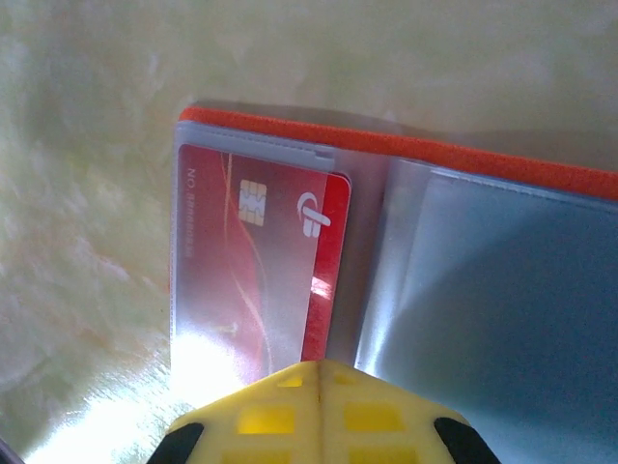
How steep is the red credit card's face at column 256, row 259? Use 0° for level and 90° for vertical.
2 degrees.

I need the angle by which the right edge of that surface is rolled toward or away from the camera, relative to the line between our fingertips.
Toward by 28 degrees.

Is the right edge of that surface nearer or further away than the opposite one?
Nearer.

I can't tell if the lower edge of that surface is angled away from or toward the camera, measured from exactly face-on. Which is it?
Away.

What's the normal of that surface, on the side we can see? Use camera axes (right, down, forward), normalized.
x=-0.49, y=0.25, z=-0.84

